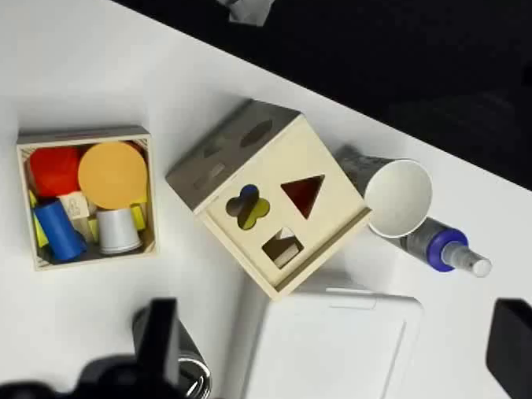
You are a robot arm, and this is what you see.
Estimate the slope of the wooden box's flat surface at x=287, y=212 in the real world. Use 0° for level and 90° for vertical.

1°.

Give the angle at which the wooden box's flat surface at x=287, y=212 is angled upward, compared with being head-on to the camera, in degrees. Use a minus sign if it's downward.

-18

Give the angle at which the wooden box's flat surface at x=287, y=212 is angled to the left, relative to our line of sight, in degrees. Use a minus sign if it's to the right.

-22

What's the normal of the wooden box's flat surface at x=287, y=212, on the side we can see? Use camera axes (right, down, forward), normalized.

(0.33, 0.26, -0.91)

